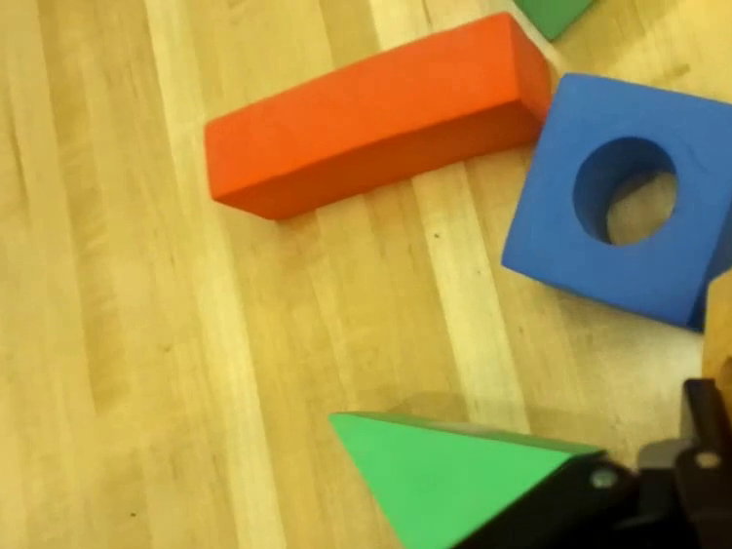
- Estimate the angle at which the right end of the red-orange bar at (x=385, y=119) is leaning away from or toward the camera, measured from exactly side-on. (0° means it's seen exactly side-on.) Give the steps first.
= Ends: right (x=551, y=59); left (x=204, y=184)
Axis, left to right (right, down, forward): [0.78, -0.25, -0.58]
Result: 31 deg toward
